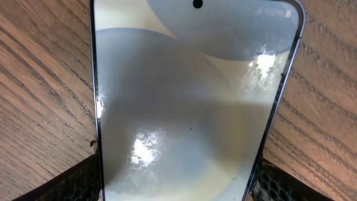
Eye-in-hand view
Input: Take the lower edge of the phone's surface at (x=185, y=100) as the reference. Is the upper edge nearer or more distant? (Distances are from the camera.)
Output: nearer
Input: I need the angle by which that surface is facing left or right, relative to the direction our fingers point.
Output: left by 1 degree
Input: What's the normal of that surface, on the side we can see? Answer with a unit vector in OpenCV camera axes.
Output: [-0.02, 0.31, -0.95]
